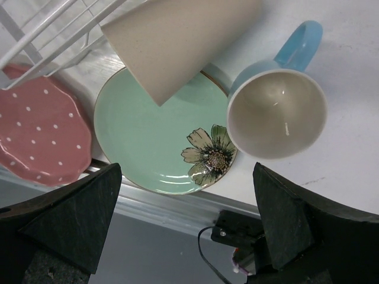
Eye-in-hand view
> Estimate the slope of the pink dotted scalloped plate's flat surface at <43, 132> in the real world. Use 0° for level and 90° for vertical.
2 degrees
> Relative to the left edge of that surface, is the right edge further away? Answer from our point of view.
no
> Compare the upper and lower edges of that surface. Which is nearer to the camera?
upper
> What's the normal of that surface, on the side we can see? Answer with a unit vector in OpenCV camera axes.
x=-0.16, y=0.44, z=-0.88
